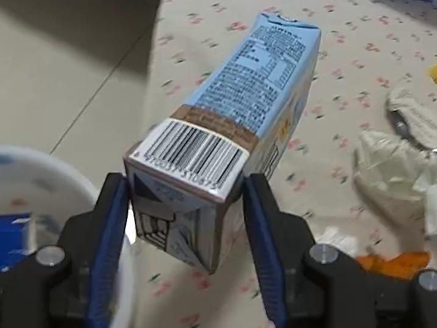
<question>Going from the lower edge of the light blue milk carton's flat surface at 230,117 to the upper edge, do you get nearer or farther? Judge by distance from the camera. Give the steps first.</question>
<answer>Normal (right, down, forward): [0.14, -0.58, -0.80]
Result: Farther.</answer>
